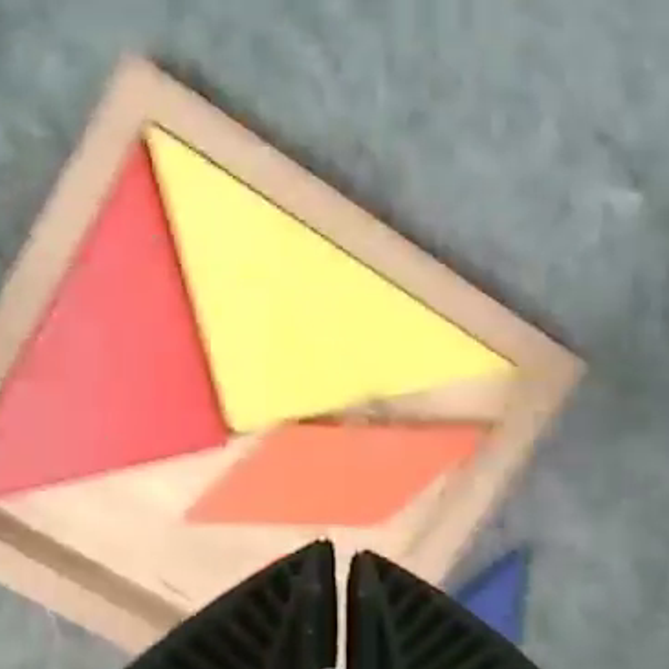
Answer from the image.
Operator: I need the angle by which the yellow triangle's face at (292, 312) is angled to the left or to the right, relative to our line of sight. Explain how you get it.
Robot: Normal (right, down, forward): [0.01, 0.11, -0.99]
Result: 3 degrees left
